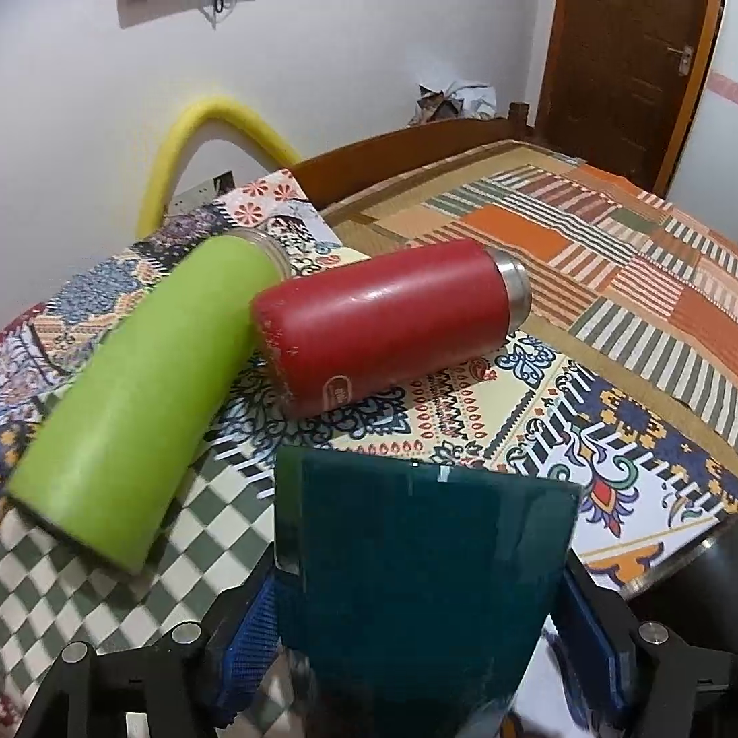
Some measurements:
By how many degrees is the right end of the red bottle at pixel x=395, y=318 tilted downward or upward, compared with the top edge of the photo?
Up by 19°.

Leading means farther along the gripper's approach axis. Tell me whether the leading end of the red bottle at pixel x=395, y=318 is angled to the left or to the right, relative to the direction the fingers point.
Right.

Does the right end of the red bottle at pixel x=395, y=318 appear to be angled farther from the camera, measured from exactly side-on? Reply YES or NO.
YES

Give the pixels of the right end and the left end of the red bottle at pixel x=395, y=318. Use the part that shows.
x=528, y=276 and x=266, y=369

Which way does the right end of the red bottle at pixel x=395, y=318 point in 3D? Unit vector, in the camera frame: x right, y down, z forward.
(0.90, -0.36, 0.23)

